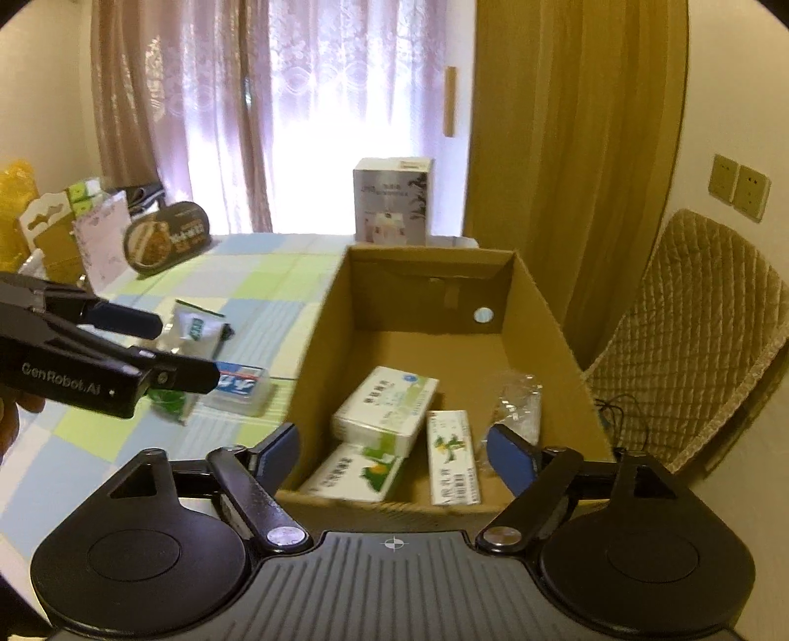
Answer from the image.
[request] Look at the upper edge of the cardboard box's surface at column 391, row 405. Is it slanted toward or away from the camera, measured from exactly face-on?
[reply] away from the camera
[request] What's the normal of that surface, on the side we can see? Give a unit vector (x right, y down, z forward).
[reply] [0.11, -0.94, -0.32]
